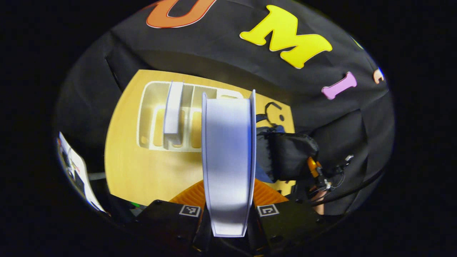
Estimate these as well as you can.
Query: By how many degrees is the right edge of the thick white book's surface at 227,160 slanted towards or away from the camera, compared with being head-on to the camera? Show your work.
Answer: Normal (right, down, forward): x=0.06, y=-0.07, z=-1.00
Result: away by 3°
